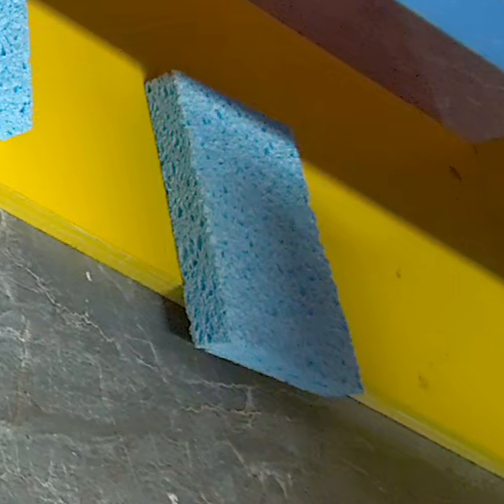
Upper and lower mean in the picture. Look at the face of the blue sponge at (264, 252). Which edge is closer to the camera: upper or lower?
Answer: The lower edge
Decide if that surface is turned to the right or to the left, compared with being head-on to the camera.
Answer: To the right
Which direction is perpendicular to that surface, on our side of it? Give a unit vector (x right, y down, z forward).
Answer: (0.85, -0.28, -0.45)
